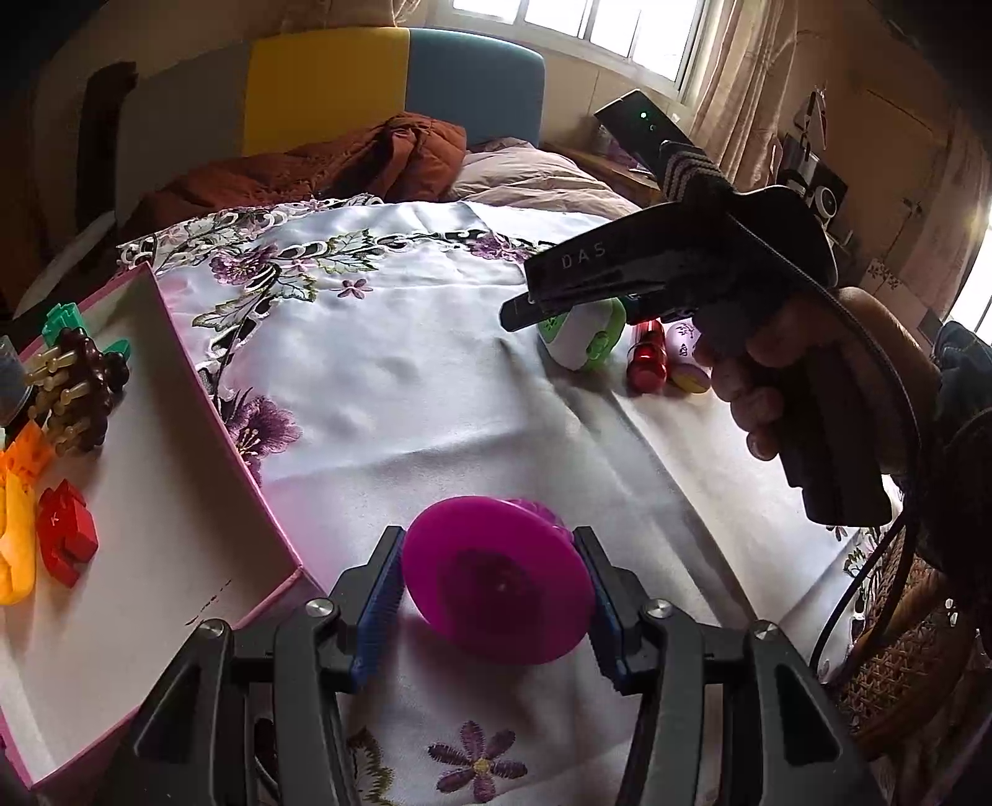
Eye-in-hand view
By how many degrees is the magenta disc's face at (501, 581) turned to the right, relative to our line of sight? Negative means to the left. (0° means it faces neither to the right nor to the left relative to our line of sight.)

-16

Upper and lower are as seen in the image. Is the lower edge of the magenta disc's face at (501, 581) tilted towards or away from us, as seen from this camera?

away

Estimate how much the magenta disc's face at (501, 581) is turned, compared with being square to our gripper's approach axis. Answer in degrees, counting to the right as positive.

-17

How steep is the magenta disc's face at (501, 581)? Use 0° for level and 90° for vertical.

57 degrees

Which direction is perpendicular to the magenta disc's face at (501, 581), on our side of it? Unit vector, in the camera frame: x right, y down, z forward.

x=-0.26, y=0.09, z=-0.96

